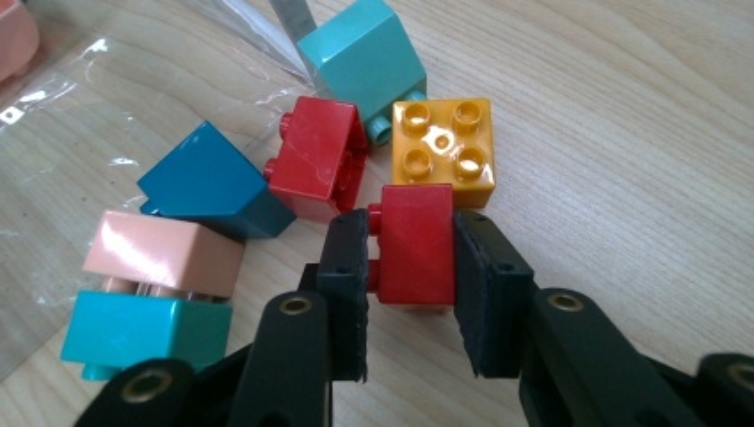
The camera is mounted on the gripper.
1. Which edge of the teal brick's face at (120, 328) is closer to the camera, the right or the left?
Right
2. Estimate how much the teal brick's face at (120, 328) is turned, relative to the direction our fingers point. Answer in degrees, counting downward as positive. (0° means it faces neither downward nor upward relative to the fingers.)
-33
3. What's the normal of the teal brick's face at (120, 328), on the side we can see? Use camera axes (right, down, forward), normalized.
[-0.10, -0.26, -0.96]
